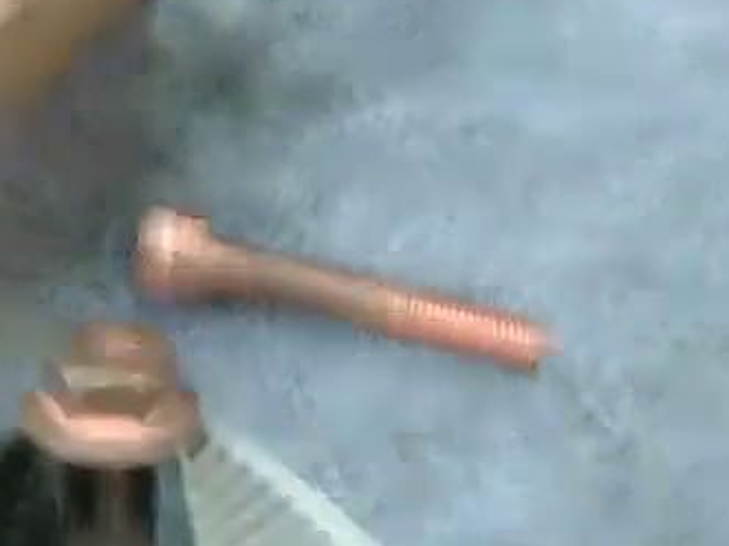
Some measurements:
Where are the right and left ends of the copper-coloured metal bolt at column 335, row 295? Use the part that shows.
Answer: column 554, row 347 and column 135, row 248
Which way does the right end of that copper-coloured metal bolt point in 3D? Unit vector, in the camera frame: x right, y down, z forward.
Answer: x=0.96, y=0.23, z=0.15
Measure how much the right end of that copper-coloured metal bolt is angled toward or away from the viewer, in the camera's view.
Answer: 8° away.
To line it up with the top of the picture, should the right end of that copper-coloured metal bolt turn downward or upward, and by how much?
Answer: Turn it 13° up.
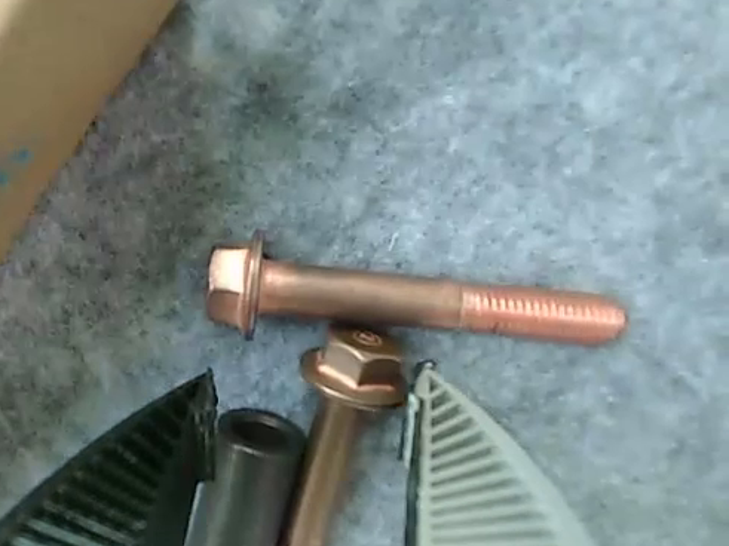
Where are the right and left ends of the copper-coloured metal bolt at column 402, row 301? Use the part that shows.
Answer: column 625, row 324 and column 208, row 281
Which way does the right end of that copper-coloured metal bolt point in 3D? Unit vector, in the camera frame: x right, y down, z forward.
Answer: x=0.99, y=0.10, z=0.09
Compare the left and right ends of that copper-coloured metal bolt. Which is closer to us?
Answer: Left.
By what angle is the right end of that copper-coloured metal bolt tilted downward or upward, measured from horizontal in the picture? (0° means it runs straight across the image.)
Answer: 6° down.
